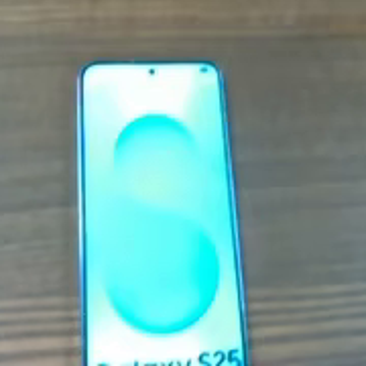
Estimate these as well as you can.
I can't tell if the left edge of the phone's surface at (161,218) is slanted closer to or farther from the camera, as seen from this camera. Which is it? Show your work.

Normal (right, down, forward): (0.18, -0.11, -0.98)
Result: closer

